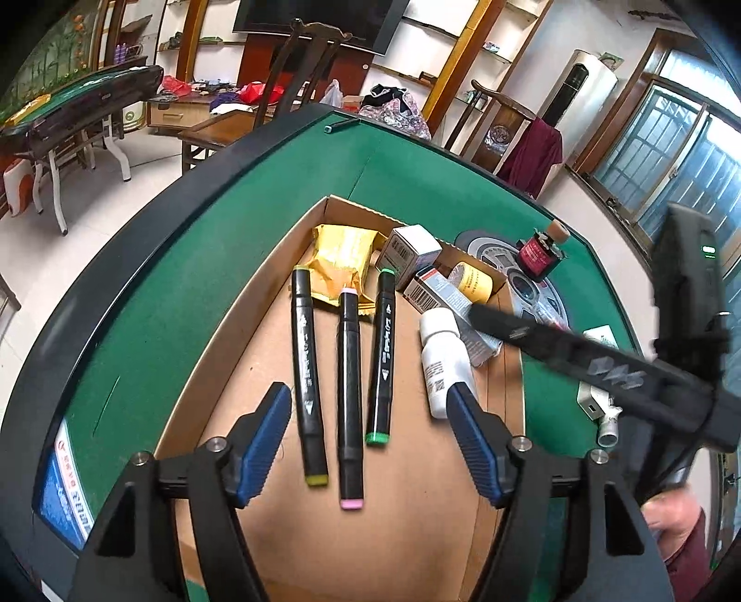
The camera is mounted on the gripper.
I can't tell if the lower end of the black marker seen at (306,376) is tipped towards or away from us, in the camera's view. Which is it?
Towards us
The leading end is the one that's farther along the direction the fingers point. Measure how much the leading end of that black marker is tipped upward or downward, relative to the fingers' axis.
44° upward
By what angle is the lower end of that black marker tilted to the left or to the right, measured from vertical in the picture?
5° to the right
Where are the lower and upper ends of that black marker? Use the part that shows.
(318,485) and (300,265)
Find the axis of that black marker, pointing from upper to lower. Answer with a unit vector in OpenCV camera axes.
x=0.16, y=0.83, z=-0.53
